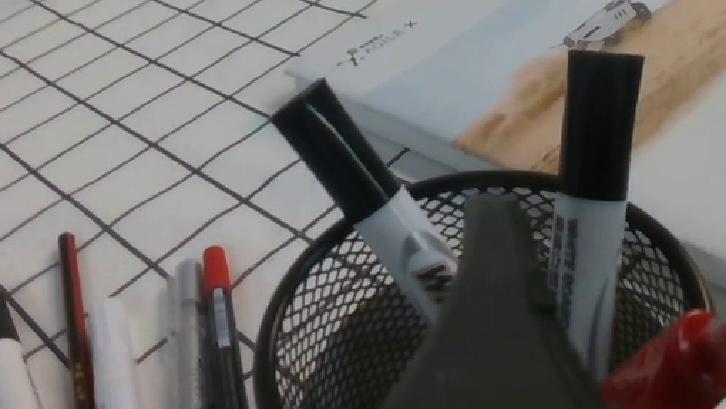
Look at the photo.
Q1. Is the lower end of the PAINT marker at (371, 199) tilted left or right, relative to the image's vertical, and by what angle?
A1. right by 38 deg

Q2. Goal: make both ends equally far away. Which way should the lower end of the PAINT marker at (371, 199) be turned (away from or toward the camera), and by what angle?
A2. turn it toward the camera by 13 deg

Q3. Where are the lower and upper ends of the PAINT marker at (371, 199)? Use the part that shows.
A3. (454, 304) and (292, 98)

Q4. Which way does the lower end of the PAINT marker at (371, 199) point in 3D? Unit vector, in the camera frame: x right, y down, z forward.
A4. x=0.61, y=0.76, z=0.22

